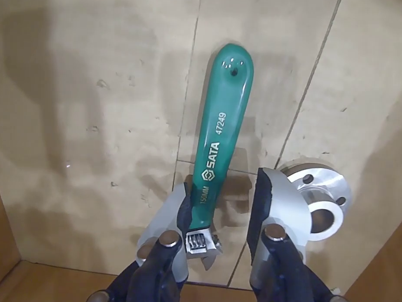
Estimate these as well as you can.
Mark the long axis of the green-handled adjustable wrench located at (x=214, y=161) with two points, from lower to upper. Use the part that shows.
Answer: (x=192, y=267) and (x=237, y=45)
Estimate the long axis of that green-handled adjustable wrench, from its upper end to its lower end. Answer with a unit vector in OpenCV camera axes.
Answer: (-0.16, 0.92, 0.35)
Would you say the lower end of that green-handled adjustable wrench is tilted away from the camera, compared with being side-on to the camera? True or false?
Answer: true
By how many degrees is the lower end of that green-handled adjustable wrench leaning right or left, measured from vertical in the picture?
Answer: 11° left
